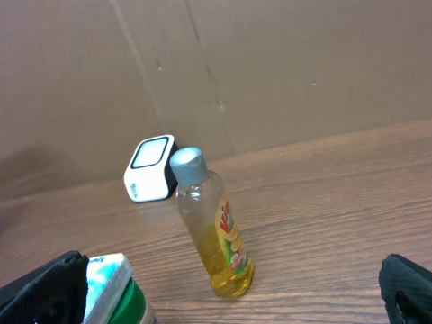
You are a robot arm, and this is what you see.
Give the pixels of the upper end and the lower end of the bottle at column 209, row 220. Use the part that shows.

column 182, row 148 and column 237, row 296

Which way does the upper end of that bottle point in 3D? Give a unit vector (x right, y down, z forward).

(-0.30, -0.91, -0.29)

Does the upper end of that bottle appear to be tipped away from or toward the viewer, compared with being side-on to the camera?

toward

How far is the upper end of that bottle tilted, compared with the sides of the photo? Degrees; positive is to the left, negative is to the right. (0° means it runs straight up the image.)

20

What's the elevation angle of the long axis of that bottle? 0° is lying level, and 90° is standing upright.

84 degrees

